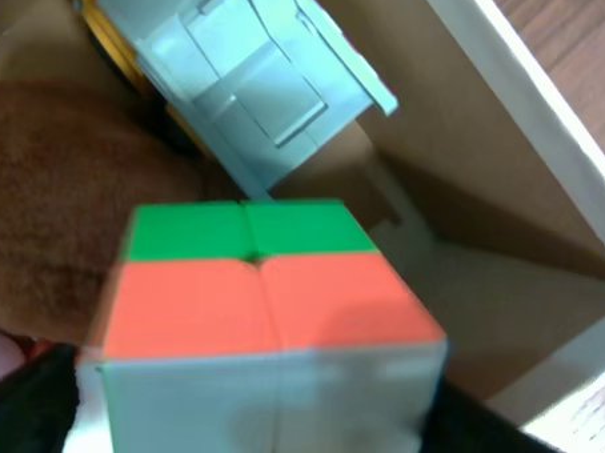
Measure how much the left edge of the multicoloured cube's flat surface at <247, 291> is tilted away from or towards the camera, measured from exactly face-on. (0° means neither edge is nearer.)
4° towards
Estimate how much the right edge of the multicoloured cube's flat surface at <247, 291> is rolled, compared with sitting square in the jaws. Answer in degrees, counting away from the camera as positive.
0
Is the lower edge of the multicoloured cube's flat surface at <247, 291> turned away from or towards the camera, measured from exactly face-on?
towards
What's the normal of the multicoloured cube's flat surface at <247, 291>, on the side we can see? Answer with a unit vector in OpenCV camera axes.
x=0.12, y=-0.82, z=-0.55
